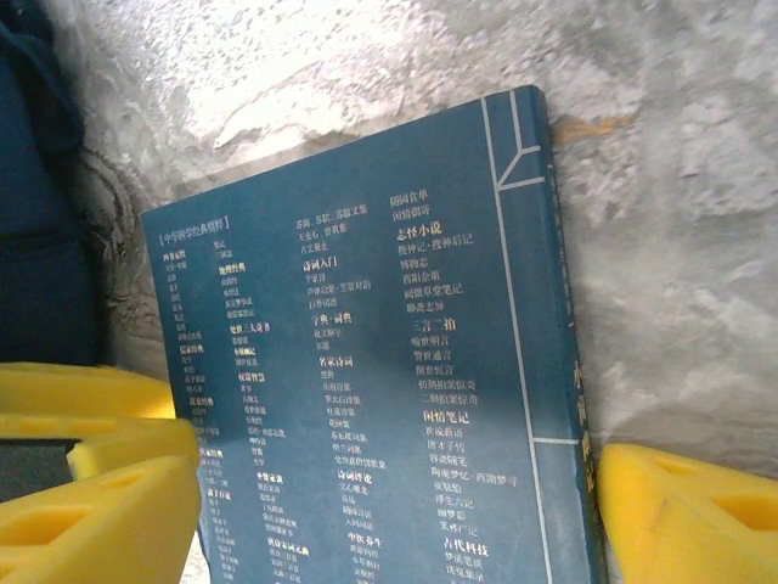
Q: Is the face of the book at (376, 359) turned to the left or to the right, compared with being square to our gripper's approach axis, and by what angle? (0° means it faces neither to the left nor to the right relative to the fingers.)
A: 32 degrees to the left.
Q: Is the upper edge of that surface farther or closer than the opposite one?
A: Closer.
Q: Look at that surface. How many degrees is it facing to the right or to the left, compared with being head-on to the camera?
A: 34 degrees to the left.
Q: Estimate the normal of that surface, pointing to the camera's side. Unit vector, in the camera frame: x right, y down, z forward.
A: x=-0.52, y=0.11, z=-0.85
